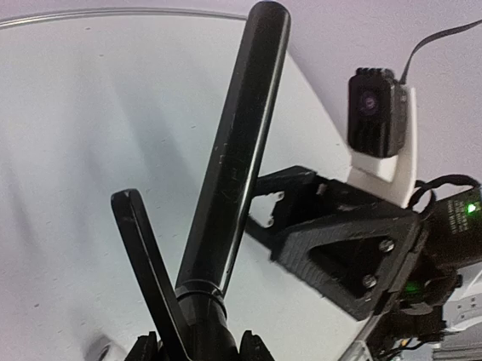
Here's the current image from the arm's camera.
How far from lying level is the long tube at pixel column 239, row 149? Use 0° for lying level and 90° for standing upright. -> 25°
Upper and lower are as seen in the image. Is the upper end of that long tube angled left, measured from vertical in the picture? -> No
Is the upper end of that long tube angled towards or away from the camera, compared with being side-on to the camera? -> Away
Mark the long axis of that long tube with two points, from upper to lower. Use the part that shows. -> column 272, row 2 and column 201, row 295
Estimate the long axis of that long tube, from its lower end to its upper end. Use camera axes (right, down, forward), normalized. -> (0.24, -0.97, 0.10)
